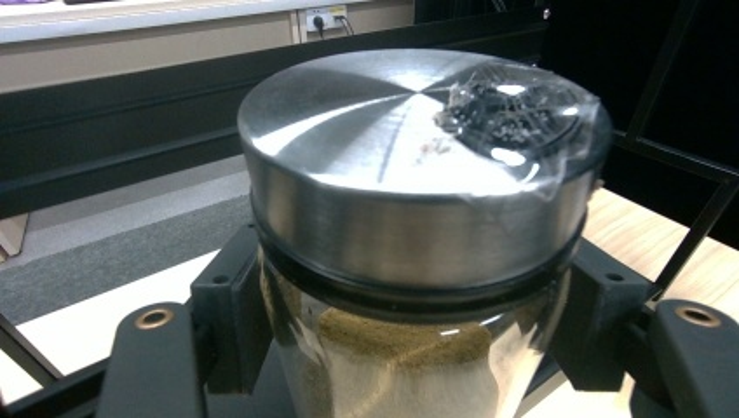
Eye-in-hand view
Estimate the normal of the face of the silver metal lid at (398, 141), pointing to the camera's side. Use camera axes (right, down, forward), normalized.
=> (-0.01, -0.77, -0.63)
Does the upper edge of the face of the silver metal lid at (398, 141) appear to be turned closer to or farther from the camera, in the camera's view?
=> Farther from the camera
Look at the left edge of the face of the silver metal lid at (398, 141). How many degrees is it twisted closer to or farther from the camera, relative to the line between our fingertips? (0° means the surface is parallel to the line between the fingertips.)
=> Farther from the camera by 1°
